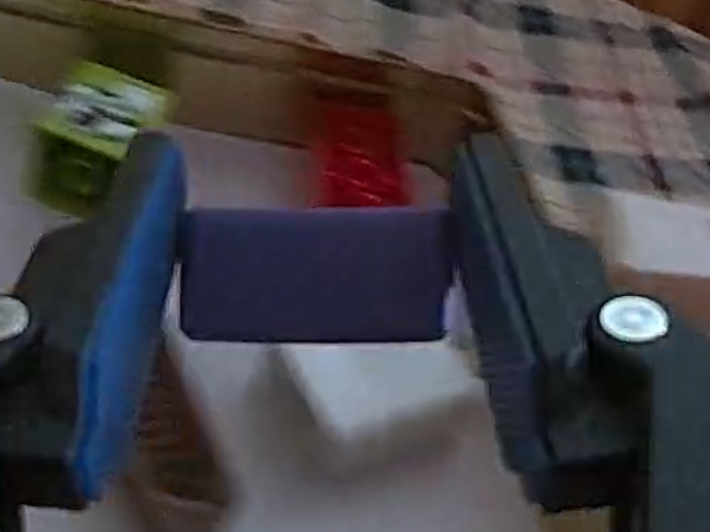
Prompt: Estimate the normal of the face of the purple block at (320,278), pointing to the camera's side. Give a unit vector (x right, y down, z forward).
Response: (0.04, 0.03, -1.00)

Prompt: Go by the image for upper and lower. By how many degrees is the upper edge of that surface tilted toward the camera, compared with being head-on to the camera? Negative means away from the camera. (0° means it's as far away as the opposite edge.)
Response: 3

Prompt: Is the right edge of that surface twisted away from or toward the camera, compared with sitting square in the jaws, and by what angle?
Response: 2 deg toward

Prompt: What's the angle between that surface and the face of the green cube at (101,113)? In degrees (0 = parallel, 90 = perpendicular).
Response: 46 deg

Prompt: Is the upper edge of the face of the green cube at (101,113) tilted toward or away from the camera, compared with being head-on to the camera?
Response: away

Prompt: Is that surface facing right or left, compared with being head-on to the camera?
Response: right

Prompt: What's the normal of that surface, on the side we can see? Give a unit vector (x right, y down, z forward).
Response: (0.31, -0.64, -0.70)

